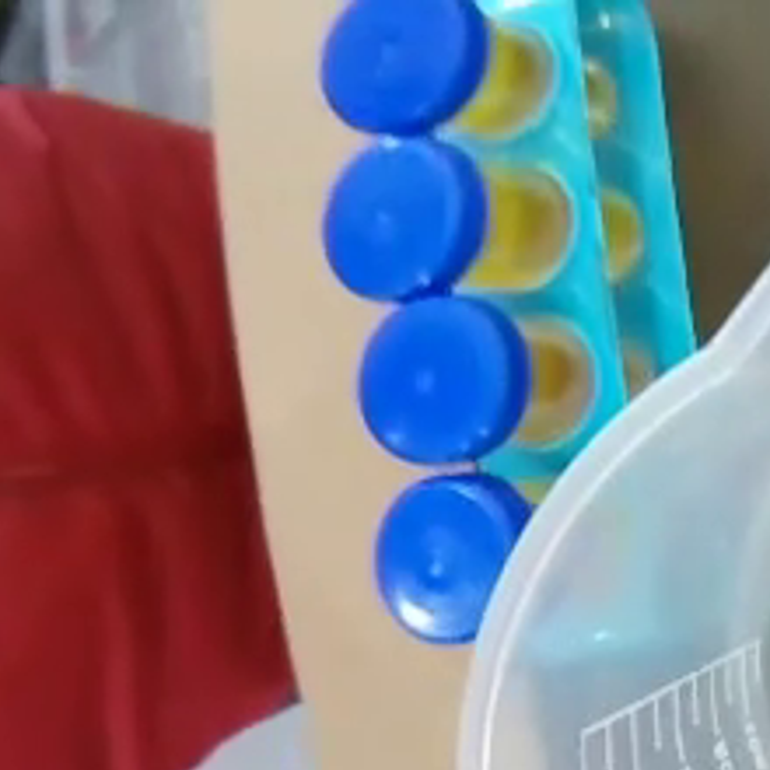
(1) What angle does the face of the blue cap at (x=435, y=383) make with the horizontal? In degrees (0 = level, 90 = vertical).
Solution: 6 deg
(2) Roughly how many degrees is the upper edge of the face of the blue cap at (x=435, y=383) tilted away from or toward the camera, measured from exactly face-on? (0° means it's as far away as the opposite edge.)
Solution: 3 deg away from the camera
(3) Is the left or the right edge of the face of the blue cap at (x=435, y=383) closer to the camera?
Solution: the right edge
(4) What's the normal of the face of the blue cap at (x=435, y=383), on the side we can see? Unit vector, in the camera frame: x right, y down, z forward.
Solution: [-0.43, -0.05, -0.90]
